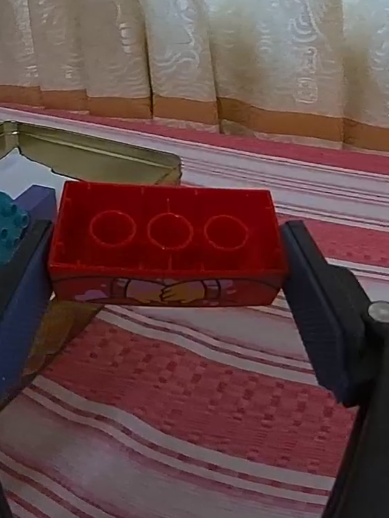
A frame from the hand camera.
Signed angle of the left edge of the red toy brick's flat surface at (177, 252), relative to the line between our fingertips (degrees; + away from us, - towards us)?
-4
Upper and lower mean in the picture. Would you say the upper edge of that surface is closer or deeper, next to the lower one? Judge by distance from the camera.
deeper
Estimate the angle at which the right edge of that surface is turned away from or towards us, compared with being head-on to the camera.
away by 6 degrees
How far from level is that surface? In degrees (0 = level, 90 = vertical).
29 degrees
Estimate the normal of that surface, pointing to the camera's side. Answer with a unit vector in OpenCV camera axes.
[0.13, -0.41, -0.90]
